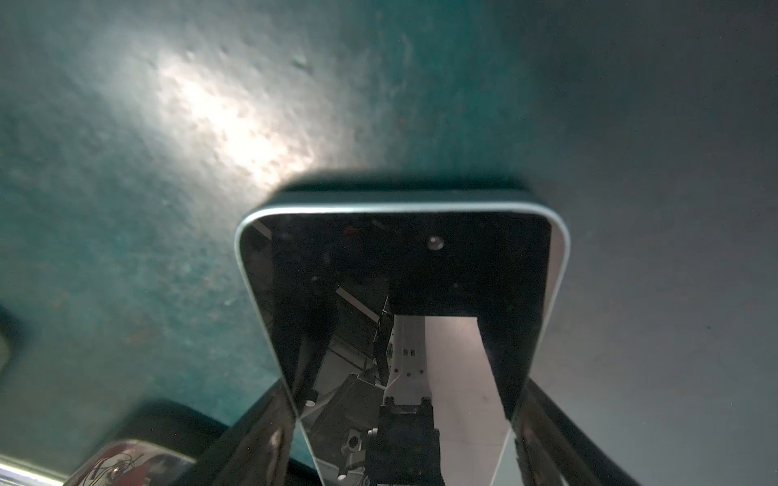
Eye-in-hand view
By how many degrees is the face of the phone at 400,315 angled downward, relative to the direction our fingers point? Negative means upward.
1
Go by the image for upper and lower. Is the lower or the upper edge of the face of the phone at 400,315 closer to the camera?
the upper edge
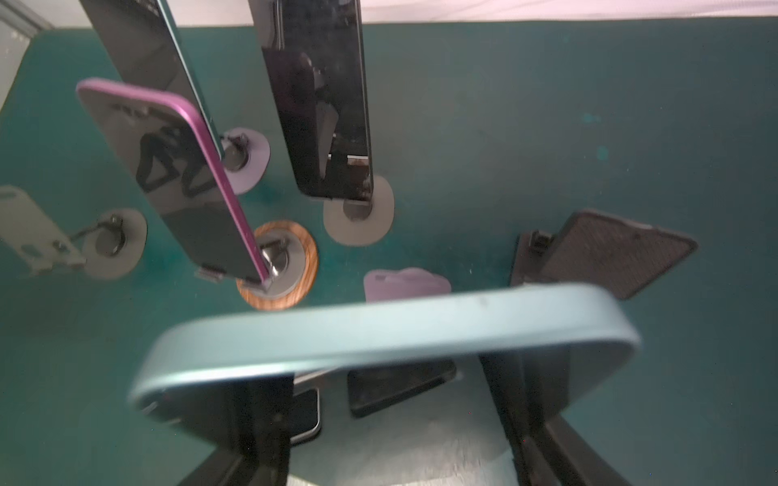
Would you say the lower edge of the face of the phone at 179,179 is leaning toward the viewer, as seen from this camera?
no
